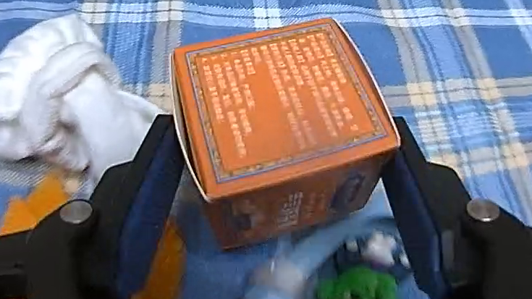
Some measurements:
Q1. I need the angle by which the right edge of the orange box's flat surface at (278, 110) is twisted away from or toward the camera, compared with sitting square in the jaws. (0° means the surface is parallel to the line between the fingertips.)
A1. 2 degrees away from the camera

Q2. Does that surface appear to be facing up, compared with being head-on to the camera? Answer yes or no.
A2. yes

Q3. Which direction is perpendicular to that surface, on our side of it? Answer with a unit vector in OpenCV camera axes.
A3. [0.01, -0.47, -0.88]

